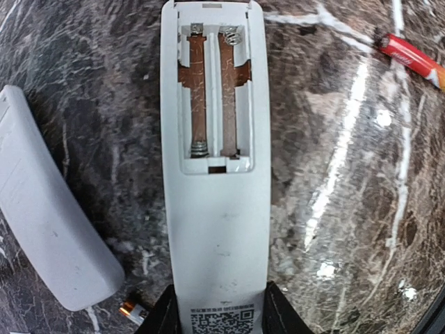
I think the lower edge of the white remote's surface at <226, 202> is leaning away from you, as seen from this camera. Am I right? Yes.
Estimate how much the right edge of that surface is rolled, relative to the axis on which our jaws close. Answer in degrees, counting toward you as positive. -6
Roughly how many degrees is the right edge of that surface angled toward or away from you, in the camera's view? 8 deg away from me.
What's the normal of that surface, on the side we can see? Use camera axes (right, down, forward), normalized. [0.11, 0.09, -0.99]
